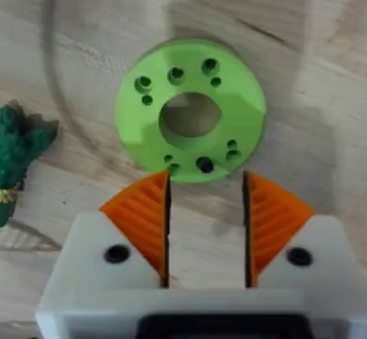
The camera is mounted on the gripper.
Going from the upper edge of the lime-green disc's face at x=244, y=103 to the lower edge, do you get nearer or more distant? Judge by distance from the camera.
More distant.

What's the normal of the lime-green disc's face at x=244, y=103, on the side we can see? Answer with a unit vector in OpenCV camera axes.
x=-0.04, y=0.53, z=-0.85

